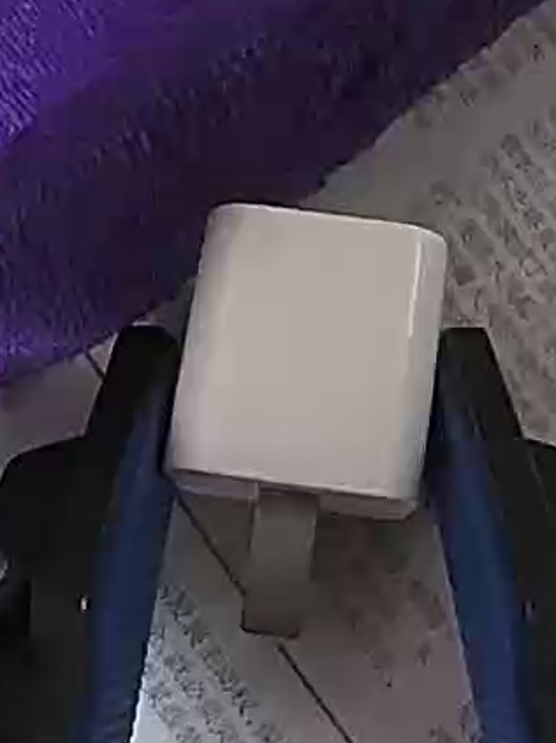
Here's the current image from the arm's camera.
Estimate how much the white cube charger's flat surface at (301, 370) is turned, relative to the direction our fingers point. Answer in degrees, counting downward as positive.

-41

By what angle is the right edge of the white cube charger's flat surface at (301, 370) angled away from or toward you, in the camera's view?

Away by 4°

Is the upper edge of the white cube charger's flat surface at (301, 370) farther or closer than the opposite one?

Farther

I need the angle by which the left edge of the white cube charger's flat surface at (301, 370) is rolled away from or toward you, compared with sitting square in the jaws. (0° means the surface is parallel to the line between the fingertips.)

Toward by 3°

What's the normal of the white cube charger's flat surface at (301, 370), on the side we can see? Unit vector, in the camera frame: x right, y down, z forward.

(0.04, -0.18, -0.98)

